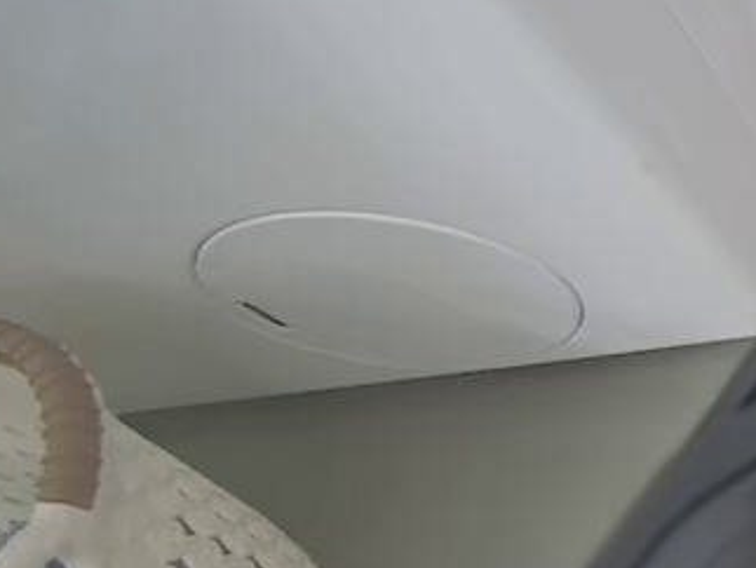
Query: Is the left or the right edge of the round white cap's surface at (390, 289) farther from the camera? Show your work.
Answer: Normal (right, down, forward): x=-0.22, y=0.88, z=-0.42
Result: Left.
